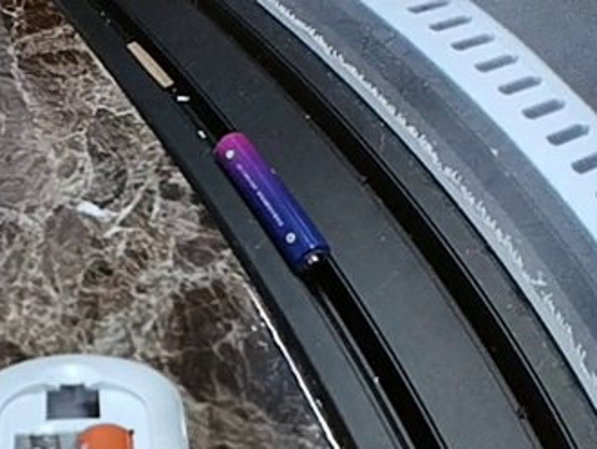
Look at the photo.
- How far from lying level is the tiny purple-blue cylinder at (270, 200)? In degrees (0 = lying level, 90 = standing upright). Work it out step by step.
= Ends: upper (222, 138); lower (316, 264)
Axis, lower to upper (right, down, forward): [-0.50, -0.70, 0.51]
Up: [0.02, -0.60, -0.80]
Result: 0 degrees
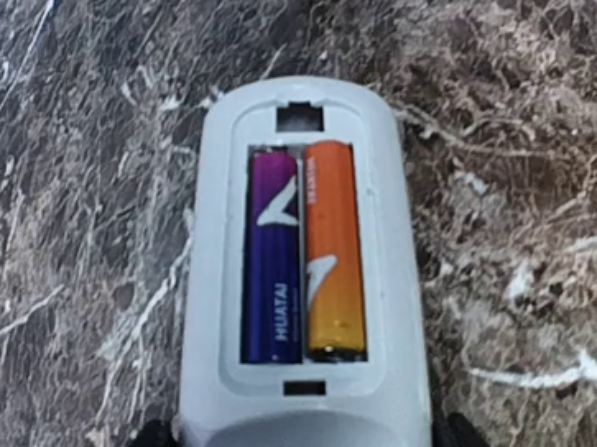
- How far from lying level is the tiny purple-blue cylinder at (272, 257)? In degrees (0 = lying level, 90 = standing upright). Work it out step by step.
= Ends: upper (275, 151); lower (269, 362)
Axis, lower to upper (right, down, forward): [0.01, -0.89, 0.46]
Up: [-0.47, -0.22, -0.86]
Result: 12 degrees
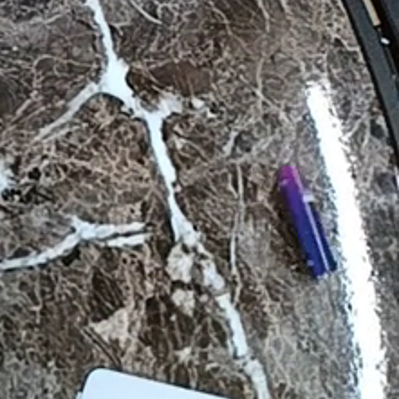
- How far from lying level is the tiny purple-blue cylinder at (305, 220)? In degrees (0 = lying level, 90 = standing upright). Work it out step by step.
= Ends: upper (282, 167); lower (325, 275)
Axis, lower to upper (right, down, forward): [-0.37, -0.89, 0.25]
Up: [0.00, -0.30, -0.95]
Result: 2 degrees
